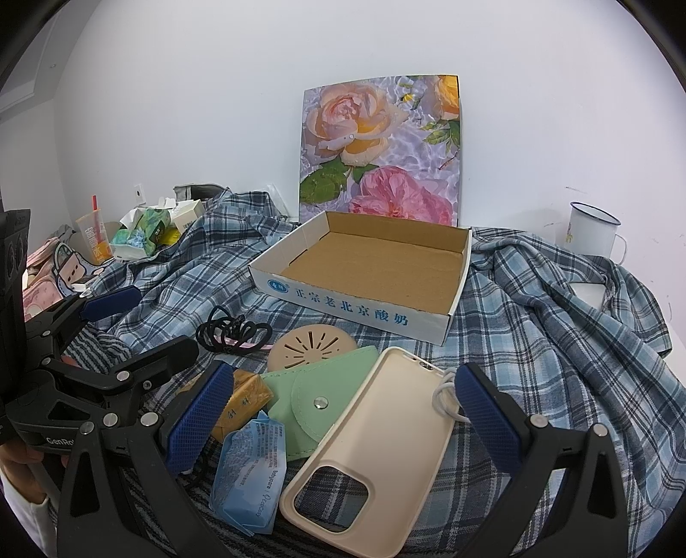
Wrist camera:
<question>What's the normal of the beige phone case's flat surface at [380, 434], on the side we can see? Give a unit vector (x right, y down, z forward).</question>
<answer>[0.11, -0.81, -0.58]</answer>
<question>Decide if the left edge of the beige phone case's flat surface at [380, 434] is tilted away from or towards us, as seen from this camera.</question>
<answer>Towards.</answer>
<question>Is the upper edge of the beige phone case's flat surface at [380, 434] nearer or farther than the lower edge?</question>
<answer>Farther.</answer>
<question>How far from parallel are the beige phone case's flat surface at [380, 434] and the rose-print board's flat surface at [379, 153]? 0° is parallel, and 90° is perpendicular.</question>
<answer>74 degrees.</answer>
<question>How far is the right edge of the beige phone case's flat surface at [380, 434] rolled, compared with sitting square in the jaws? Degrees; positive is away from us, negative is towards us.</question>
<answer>6</answer>
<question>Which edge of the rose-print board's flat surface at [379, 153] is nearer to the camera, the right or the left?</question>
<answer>Right.</answer>
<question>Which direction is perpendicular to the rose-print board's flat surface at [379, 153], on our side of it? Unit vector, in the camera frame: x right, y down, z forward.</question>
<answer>[-0.43, 0.23, -0.87]</answer>
